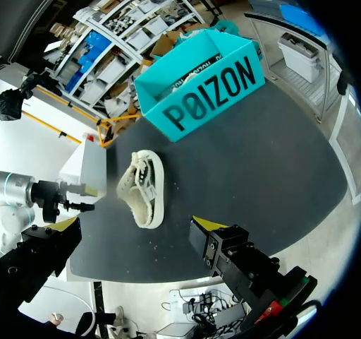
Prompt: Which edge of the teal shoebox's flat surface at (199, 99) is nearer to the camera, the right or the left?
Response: left

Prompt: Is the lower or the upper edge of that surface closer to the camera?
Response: upper

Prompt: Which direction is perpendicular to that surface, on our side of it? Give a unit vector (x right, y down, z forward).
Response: x=0.23, y=0.81, z=-0.54

